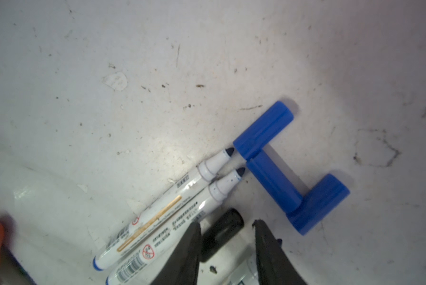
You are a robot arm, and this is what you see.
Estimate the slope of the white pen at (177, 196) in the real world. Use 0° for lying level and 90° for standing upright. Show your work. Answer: Ends: right (233, 148); left (94, 268)
Axis, left to right (right, down, forward): (0.75, -0.63, -0.19)
Up: (-0.22, 0.13, -0.97)
Result: 3°
